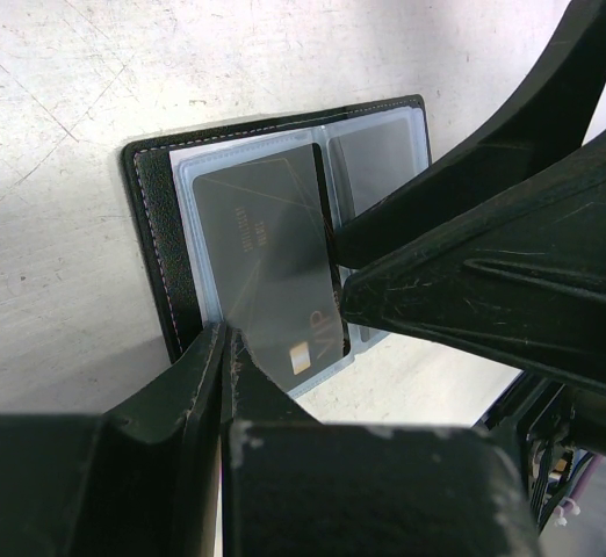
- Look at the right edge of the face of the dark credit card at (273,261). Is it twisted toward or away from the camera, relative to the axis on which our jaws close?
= away
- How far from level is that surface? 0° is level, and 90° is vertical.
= 3°
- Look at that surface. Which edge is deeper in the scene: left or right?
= right
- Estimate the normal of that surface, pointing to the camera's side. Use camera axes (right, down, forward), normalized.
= [0.69, 0.06, -0.72]
